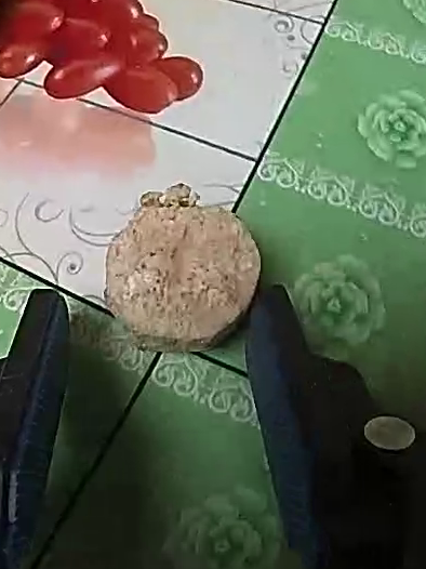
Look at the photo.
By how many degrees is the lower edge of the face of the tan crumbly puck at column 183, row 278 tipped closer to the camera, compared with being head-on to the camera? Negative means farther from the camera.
12
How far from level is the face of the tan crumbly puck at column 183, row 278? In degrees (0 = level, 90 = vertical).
14°
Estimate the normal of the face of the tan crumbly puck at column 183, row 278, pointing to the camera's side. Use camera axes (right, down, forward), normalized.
x=0.02, y=-0.20, z=-0.98
